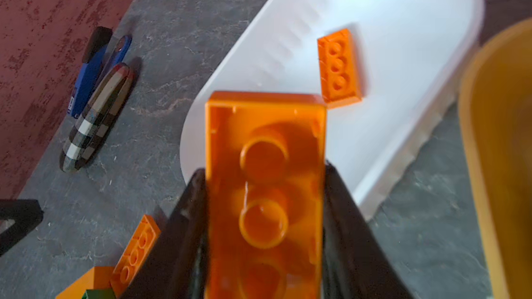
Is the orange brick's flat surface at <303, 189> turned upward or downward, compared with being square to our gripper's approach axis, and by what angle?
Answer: 28 deg up.
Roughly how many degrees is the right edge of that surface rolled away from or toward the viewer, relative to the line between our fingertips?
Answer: 4 deg toward.
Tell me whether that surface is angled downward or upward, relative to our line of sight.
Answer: Down.
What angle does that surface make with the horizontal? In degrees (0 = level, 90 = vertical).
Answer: 49 deg.
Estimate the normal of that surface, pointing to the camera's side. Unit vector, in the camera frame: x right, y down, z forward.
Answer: (-0.04, 0.36, -0.93)
